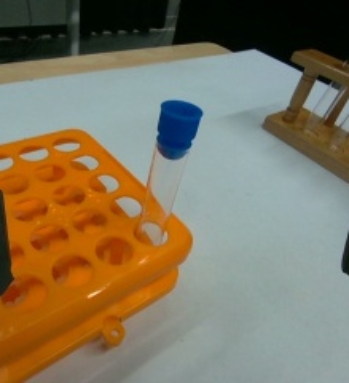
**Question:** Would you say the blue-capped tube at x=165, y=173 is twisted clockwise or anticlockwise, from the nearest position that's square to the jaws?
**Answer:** clockwise

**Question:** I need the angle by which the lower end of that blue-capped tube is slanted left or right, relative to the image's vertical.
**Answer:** left by 15 deg

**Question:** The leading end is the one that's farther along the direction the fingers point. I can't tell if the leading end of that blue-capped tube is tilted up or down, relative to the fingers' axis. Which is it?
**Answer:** down

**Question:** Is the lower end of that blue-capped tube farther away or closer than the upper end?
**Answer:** farther away

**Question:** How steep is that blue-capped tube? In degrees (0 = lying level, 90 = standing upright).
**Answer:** 88 deg

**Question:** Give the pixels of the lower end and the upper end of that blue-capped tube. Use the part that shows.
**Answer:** x=147, y=243 and x=184, y=101

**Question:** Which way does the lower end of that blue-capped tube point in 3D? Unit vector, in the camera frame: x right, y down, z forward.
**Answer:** (-0.21, 0.72, 0.66)

